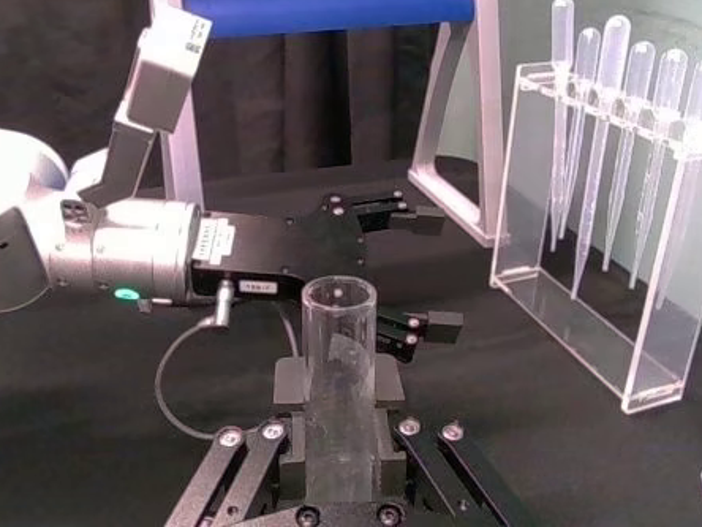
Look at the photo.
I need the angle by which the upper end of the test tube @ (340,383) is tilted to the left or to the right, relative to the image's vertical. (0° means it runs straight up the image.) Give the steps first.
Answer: Ends: upper (338,276); lower (343,503)
Result: left by 1°
